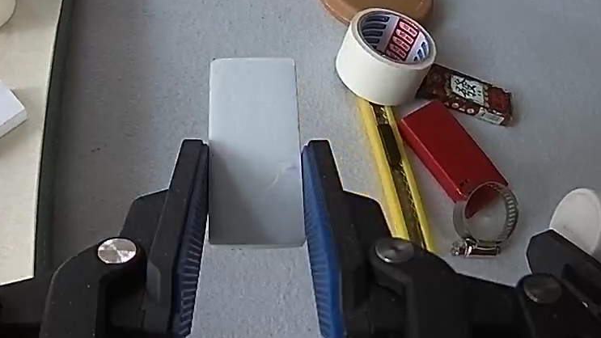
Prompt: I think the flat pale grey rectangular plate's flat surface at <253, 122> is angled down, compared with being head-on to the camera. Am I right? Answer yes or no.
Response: No.

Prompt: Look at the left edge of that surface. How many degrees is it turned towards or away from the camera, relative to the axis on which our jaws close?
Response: 0 deg.

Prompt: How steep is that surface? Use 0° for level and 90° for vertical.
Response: 15 deg.

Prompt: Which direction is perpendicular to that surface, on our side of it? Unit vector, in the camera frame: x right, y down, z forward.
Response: (0.10, -0.27, -0.96)

